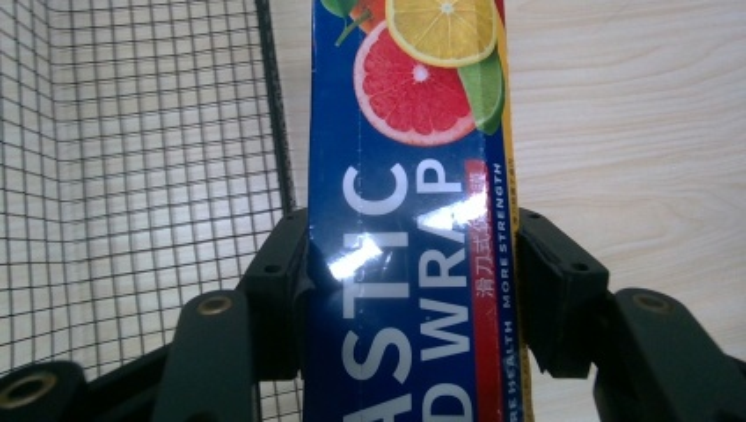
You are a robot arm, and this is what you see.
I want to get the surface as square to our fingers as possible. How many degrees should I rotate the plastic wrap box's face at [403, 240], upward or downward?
Turn it 27 degrees downward.

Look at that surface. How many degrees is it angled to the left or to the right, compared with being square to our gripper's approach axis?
0 degrees.

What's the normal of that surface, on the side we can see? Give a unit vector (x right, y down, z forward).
(0.00, -0.17, -0.99)

